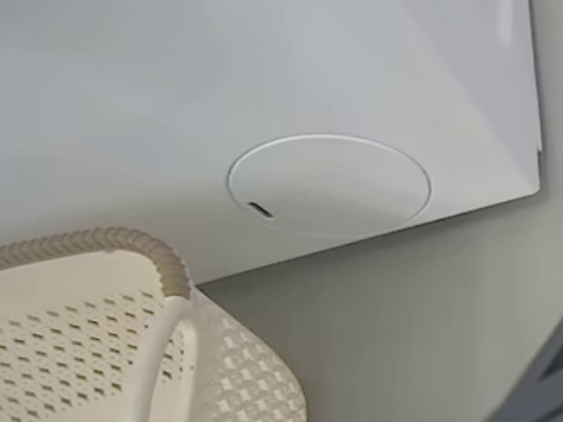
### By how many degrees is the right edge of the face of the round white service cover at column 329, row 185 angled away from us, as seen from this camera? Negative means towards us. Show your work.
Normal (right, down, forward): (-0.06, 0.84, -0.53)
Result: -4

